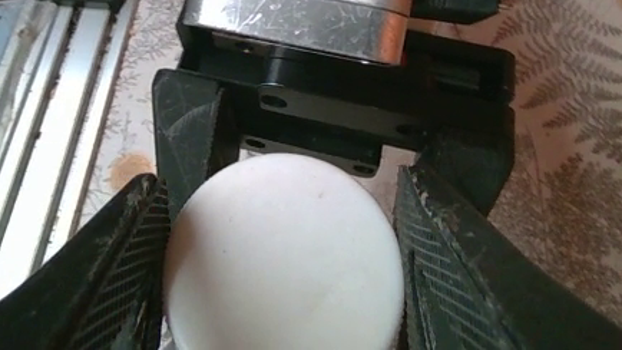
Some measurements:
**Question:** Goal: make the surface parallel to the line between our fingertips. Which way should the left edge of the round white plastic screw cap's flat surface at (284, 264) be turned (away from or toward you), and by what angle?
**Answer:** turn it toward me by 1°

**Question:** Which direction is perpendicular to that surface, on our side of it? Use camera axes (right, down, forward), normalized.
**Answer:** (0.03, -0.16, -0.99)

